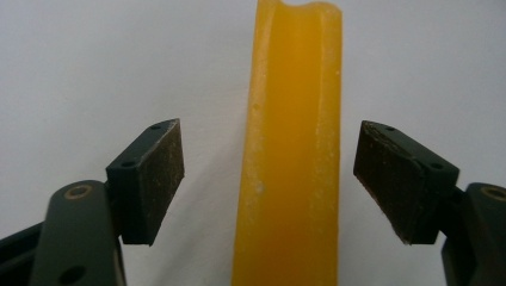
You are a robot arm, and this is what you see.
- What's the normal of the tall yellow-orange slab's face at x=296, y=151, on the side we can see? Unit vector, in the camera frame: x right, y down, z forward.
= x=0.07, y=-0.19, z=-0.98
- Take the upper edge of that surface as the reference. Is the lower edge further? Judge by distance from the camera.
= No
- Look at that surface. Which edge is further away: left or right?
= The right edge
